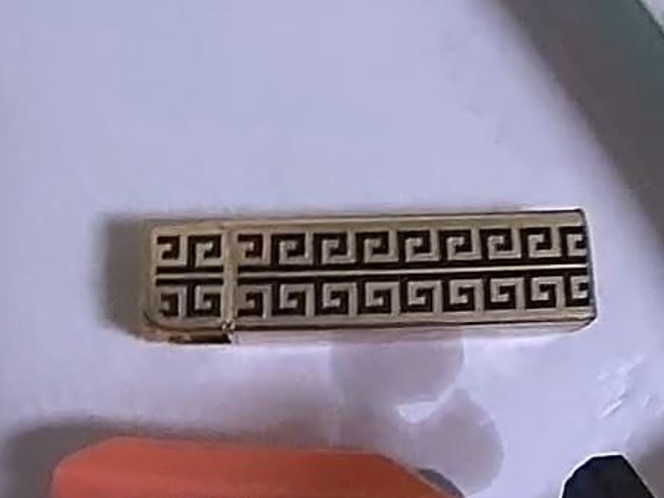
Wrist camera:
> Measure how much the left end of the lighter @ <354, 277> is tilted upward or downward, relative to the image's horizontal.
down by 3°
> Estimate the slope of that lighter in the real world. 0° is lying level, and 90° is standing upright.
0°
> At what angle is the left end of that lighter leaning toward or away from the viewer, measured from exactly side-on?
toward by 3°
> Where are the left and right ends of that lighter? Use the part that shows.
<113, 287> and <595, 263>
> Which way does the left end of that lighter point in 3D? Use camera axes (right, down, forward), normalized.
(-1.00, 0.05, -0.03)
